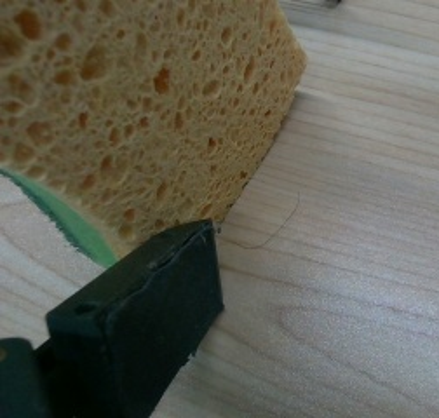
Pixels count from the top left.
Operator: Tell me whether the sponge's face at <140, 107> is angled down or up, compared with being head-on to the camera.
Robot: Down.
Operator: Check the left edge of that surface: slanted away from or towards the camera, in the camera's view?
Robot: Towards.
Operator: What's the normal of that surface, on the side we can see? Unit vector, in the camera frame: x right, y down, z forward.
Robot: x=0.76, y=0.32, z=-0.57
